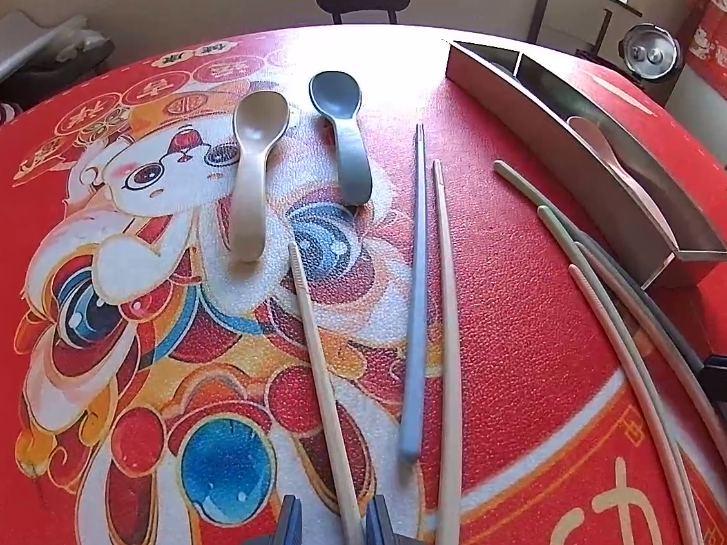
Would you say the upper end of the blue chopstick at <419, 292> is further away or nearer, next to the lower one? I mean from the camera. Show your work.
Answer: Ends: upper <419, 124>; lower <407, 462>
Axis, lower to upper (right, down, forward): [0.11, -0.75, 0.65]
Result: Further away
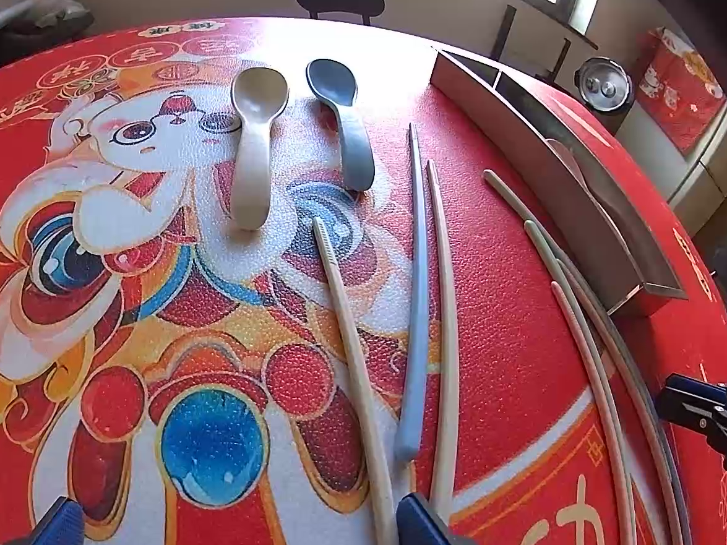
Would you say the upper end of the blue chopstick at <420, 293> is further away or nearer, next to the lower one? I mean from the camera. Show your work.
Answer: Ends: upper <411, 124>; lower <404, 463>
Axis, lower to upper (right, down, forward): [0.11, -0.74, 0.67]
Result: Further away
